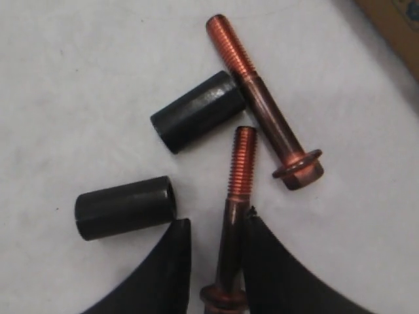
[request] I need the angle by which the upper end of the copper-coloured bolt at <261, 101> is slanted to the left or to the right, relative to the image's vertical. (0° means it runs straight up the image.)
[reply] 30° to the left
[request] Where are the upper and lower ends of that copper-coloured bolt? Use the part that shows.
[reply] <213, 16> and <308, 184>
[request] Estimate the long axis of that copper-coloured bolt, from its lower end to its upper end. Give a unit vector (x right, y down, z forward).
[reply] x=-0.48, y=-0.88, z=0.06
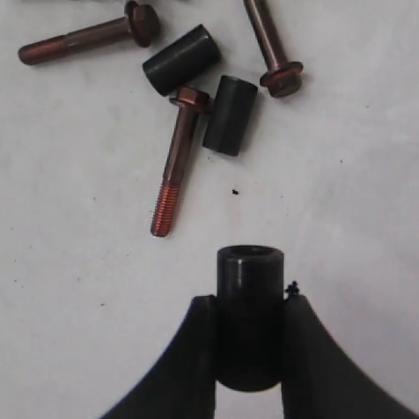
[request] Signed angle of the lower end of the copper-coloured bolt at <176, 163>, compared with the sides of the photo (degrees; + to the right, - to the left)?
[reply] -14
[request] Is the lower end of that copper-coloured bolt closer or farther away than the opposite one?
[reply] Farther away
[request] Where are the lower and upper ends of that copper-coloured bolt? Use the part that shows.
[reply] <158, 236> and <194, 89>
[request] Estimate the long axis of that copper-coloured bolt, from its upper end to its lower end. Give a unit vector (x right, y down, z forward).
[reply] x=-0.24, y=0.94, z=0.23
